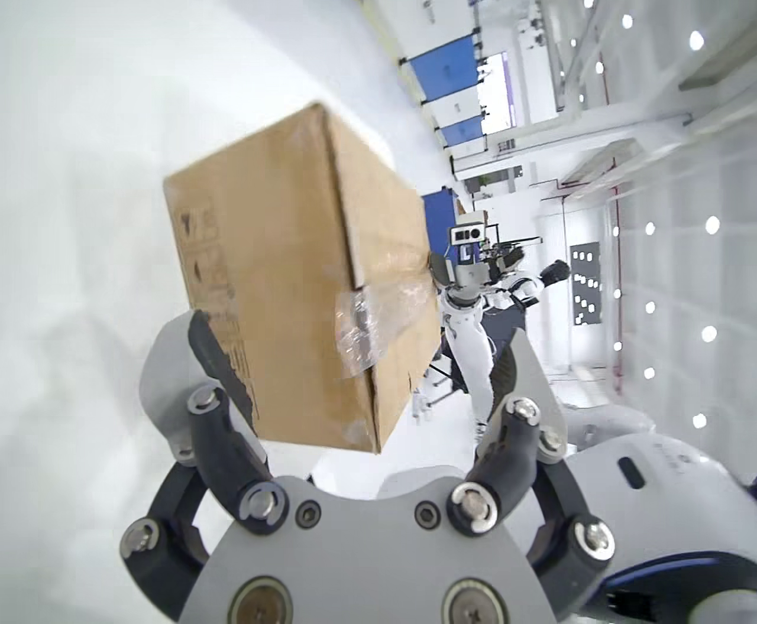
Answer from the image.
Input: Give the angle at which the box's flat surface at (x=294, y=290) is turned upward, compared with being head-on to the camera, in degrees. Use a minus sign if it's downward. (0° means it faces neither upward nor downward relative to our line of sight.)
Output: -6
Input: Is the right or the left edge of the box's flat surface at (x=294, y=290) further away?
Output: left
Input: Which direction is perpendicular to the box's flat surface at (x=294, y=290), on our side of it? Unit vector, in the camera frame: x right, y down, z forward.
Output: [-0.34, 0.15, -0.93]
